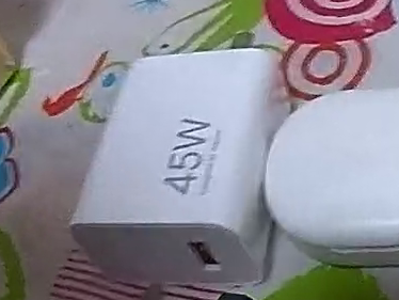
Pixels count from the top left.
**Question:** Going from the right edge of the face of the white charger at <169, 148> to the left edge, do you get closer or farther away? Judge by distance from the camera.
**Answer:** farther away

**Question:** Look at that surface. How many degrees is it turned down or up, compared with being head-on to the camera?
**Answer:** up by 44 degrees

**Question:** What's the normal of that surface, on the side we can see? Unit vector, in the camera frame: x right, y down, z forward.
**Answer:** (-0.34, -0.64, -0.69)

